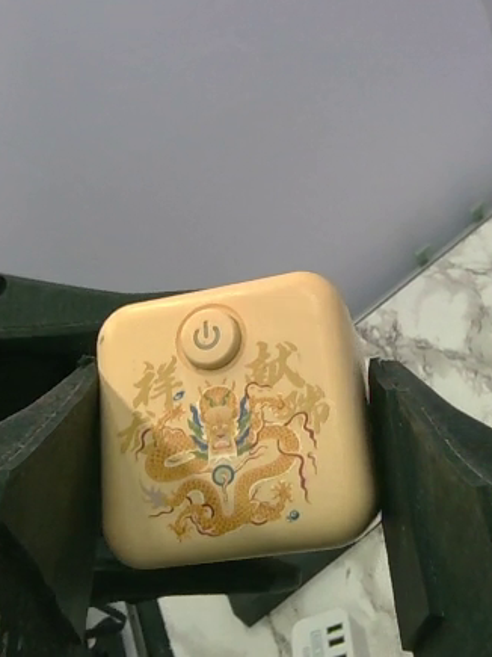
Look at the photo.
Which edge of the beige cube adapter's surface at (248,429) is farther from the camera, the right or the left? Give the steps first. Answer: Normal (right, down, forward): x=-0.20, y=-0.27, z=-0.94
Result: left
